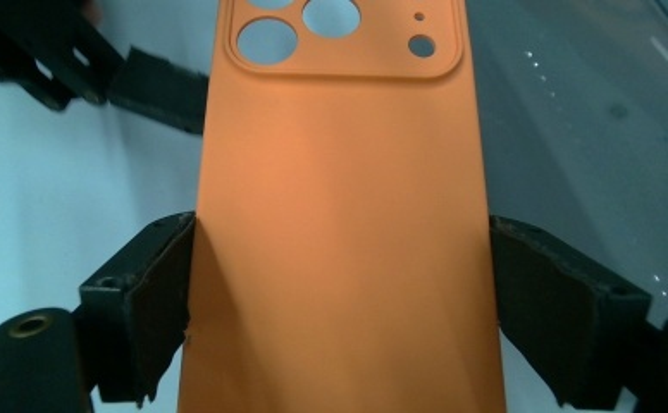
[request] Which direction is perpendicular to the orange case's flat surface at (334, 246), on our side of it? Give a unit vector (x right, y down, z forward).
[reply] x=0.07, y=-0.21, z=-0.98
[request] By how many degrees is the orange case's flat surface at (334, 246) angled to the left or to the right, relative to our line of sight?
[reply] right by 4°
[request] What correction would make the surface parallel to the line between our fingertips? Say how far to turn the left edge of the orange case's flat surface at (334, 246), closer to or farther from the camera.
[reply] turn it closer to the camera by 1°
